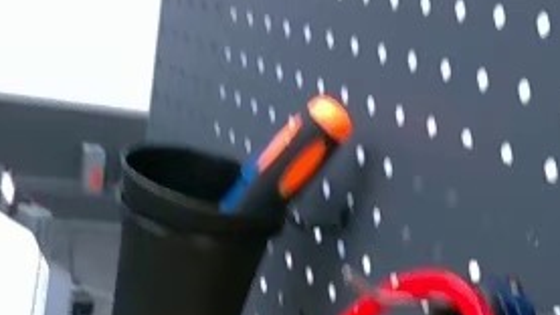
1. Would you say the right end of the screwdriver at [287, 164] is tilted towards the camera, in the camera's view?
Yes
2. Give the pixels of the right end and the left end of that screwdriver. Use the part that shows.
[344, 108] and [230, 218]
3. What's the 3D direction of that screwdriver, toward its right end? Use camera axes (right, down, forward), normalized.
(0.70, -0.67, -0.24)
